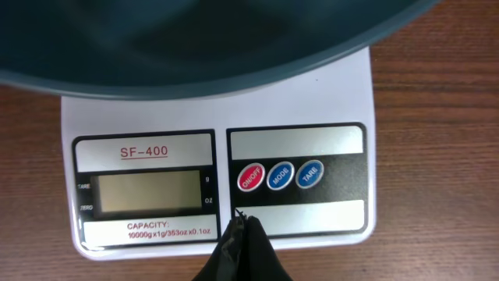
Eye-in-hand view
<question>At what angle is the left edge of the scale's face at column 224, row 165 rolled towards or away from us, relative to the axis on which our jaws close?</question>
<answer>Towards by 2 deg.</answer>
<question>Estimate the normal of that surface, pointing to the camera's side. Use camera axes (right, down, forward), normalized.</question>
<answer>(0.03, 0.05, -1.00)</answer>
